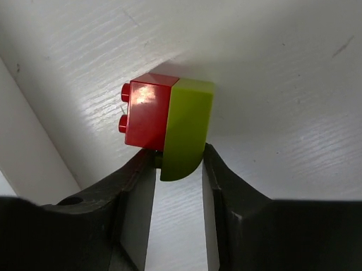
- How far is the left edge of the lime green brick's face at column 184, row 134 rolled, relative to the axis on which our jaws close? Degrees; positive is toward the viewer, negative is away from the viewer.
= -3
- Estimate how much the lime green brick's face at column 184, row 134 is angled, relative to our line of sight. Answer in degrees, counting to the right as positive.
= -5
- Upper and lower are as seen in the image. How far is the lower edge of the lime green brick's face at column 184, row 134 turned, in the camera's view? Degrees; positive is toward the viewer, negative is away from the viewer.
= -20
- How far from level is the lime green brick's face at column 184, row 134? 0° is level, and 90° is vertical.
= 4°
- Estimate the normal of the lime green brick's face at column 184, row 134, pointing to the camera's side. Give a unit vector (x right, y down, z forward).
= [-0.09, 0.34, -0.94]
